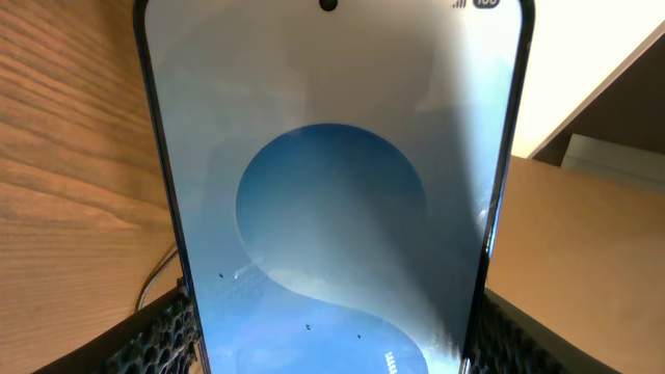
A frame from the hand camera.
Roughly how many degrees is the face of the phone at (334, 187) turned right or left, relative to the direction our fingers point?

2 degrees left.

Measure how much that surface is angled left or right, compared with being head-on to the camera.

3 degrees left.

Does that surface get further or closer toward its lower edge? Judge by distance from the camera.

Further.

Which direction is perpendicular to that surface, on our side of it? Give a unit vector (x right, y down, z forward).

x=-0.05, y=0.35, z=-0.93

